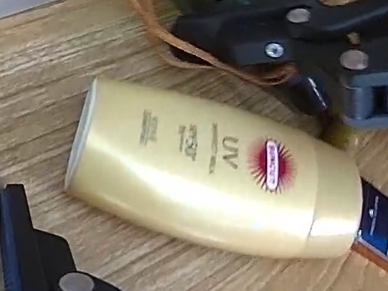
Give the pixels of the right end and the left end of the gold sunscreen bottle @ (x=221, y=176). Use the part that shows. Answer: (x=364, y=215) and (x=75, y=134)
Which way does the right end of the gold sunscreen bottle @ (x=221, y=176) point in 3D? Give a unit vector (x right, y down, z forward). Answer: x=0.91, y=0.27, z=0.32
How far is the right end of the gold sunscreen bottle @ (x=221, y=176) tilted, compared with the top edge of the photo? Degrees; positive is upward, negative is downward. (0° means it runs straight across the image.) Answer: -16
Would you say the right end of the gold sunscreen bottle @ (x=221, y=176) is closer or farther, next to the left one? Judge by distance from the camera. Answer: Farther
